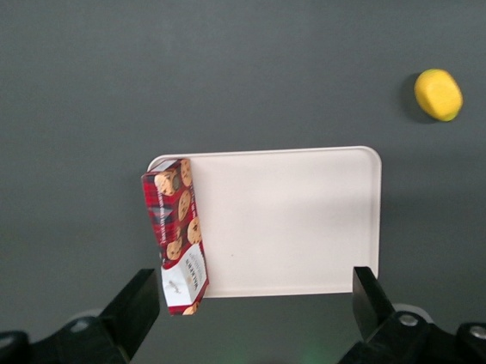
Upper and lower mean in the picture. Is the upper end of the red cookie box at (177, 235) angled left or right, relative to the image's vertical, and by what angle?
11° left
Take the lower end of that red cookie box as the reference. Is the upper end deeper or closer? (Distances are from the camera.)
closer
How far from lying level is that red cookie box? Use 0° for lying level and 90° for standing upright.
0°
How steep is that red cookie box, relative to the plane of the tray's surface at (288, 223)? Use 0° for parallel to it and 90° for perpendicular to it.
0°
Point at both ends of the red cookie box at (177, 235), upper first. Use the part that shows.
(163, 161) and (192, 313)
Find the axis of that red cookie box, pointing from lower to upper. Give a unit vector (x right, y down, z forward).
(-0.12, -0.95, -0.28)
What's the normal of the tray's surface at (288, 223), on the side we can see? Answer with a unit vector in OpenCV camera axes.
(-0.12, 0.30, -0.95)
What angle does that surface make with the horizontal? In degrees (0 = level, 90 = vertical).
0°
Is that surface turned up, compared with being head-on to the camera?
no
